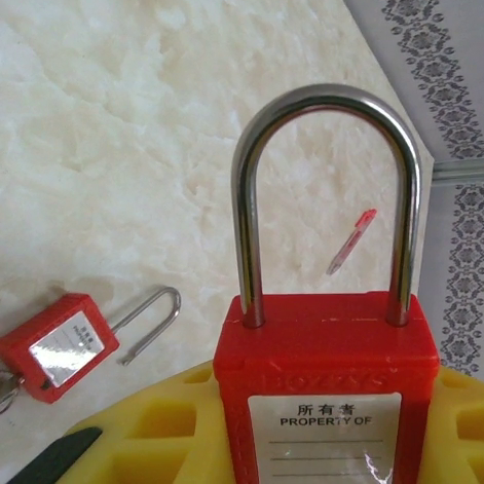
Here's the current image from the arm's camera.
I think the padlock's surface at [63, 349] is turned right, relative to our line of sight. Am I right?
Yes.

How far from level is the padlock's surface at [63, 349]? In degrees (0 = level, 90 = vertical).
2°.

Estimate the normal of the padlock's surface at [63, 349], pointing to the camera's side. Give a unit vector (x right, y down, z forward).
[0.74, -0.01, -0.67]

